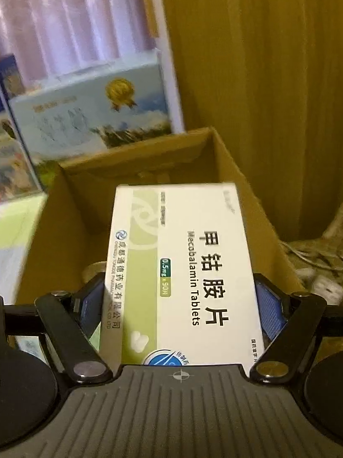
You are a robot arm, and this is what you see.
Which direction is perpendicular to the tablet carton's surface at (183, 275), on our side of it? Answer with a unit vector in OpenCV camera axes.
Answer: x=-0.04, y=-0.59, z=-0.80
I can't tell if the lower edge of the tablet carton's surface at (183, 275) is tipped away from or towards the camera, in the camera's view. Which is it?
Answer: towards
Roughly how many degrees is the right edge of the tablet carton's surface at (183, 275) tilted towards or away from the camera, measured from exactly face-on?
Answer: towards by 1 deg
